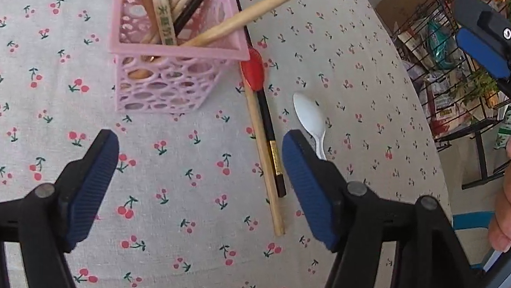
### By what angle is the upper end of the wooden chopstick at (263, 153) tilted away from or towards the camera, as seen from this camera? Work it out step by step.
Ends: upper (244, 71); lower (280, 235)
Axis, lower to upper (right, down, forward): (-0.22, -0.96, 0.16)
Result: 8 degrees away from the camera

